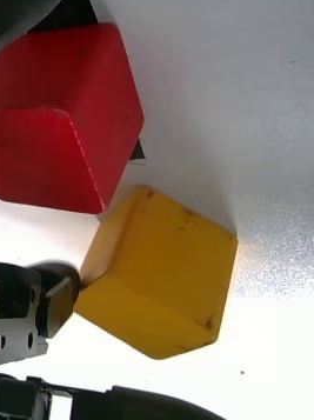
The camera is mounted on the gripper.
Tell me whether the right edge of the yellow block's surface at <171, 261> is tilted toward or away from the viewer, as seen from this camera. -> away
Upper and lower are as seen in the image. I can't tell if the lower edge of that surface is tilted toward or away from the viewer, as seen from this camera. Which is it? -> toward
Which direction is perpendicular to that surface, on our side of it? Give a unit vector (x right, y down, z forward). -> x=0.52, y=-0.42, z=-0.74
